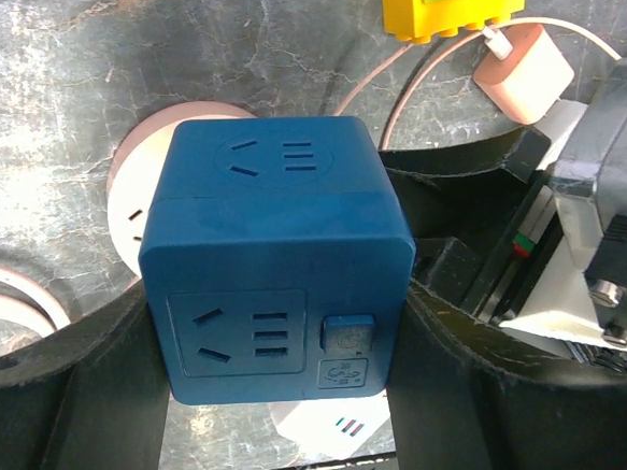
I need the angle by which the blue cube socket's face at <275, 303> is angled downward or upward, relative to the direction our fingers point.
up by 15°
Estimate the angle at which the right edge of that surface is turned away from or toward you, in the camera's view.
away by 5°
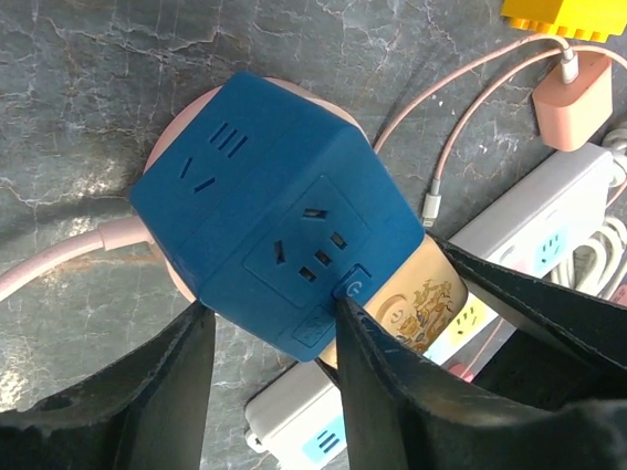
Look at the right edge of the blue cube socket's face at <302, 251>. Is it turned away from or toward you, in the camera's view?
away
